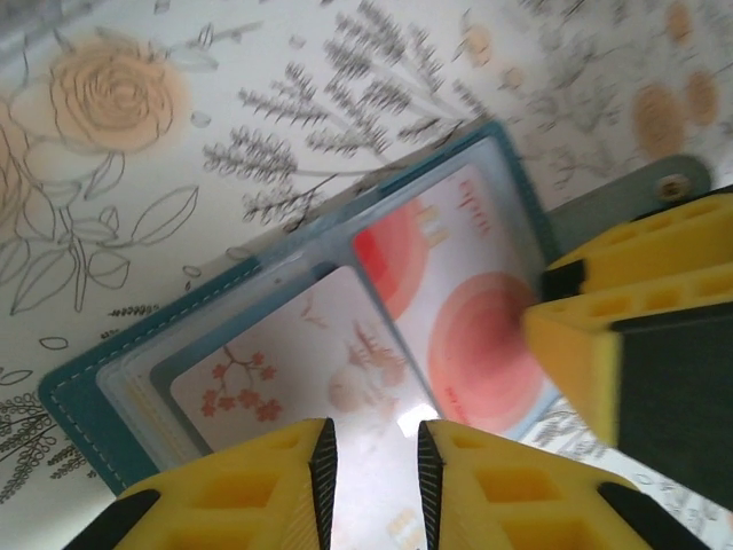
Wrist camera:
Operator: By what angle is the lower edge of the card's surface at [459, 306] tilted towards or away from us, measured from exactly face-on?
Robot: towards by 1°
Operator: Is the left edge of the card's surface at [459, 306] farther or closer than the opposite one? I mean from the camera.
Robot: closer
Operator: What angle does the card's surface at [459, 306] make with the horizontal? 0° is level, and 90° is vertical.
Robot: 4°
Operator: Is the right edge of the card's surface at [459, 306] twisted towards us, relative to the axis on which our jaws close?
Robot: no
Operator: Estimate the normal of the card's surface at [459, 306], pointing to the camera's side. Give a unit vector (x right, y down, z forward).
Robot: (0.47, -0.07, -0.88)
